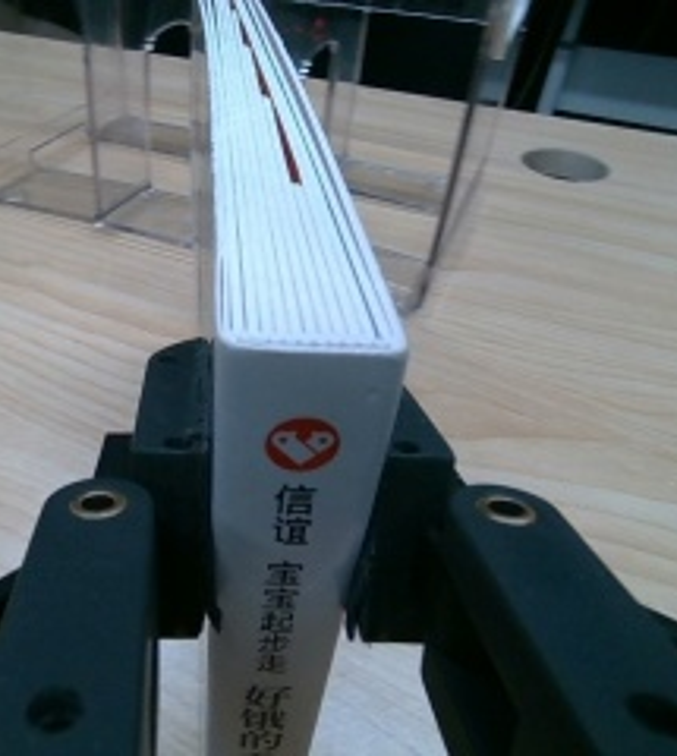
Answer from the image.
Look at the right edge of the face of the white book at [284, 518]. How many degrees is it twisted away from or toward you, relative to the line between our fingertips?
0°
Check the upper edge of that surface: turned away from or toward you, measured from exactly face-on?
toward me
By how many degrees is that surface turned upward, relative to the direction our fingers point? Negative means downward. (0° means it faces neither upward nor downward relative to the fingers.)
-15
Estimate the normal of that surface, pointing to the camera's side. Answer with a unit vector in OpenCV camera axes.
(0.16, 0.55, -0.82)
